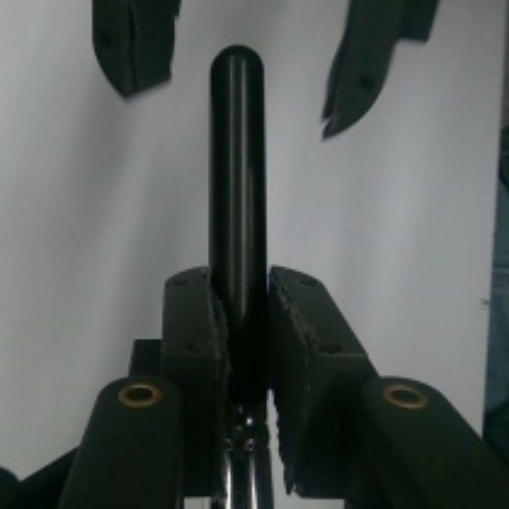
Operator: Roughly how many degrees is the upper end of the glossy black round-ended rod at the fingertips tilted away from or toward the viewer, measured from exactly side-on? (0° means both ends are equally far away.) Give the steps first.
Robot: Ends: upper x=231, y=47; lower x=246, y=401
Axis, lower to upper (right, down, forward): (-0.05, -0.99, 0.12)
Result: 11 degrees away.
